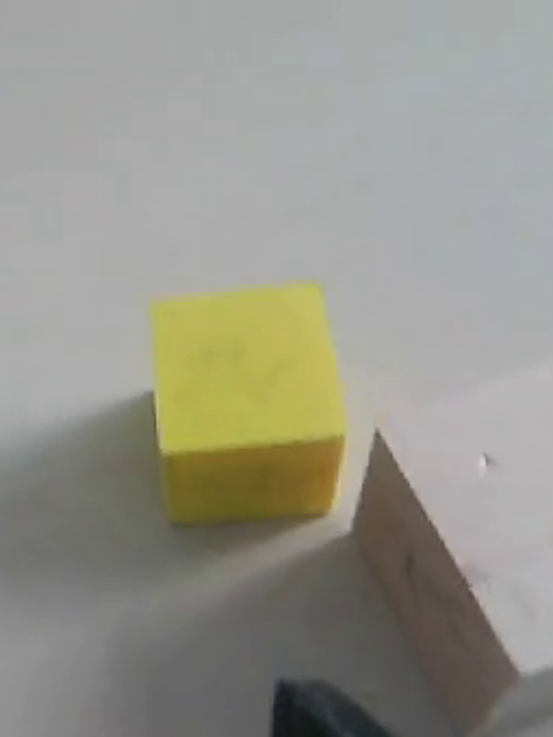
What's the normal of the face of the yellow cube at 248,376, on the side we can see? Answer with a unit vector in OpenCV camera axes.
[0.01, -0.52, -0.85]

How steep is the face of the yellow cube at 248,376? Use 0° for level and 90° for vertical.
1°

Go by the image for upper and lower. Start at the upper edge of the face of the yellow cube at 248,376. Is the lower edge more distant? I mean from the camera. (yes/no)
no

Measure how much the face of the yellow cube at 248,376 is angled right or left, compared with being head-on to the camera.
0°

